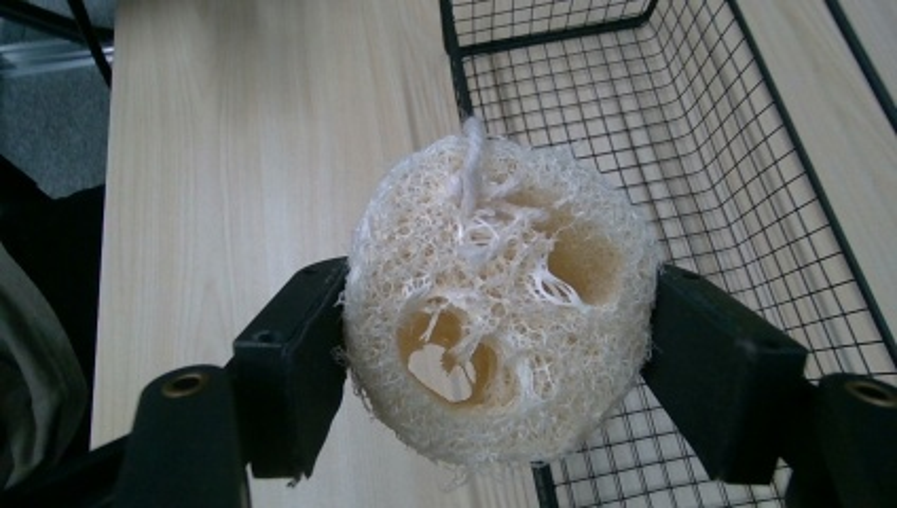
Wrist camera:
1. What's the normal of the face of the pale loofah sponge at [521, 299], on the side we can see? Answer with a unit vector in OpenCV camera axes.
x=0.17, y=0.00, z=-0.99
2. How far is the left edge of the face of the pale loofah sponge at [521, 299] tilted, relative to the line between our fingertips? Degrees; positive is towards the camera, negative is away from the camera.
9
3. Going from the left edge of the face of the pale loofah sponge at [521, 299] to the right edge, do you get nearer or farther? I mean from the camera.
Farther.
